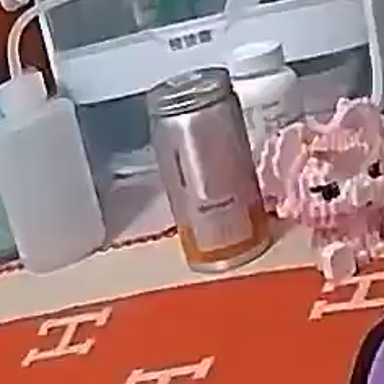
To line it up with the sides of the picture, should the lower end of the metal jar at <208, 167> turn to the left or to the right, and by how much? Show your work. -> Ends: lower <232, 262>; upper <185, 73>
Result: turn it 14 degrees left
